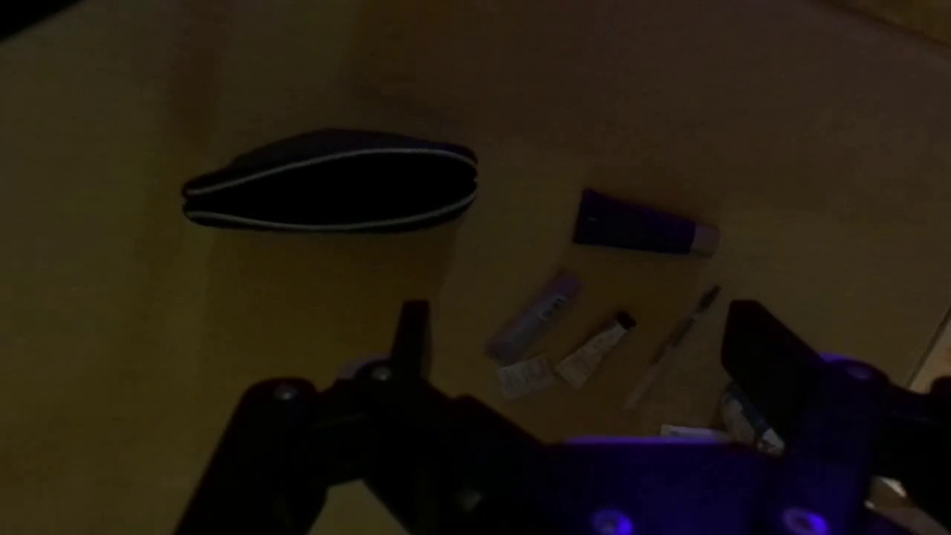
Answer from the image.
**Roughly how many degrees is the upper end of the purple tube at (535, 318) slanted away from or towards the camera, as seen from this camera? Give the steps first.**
Ends: upper (576, 275); lower (494, 362)
Axis, lower to upper (right, down, forward): (0.65, -0.73, -0.19)
Result: 11° towards

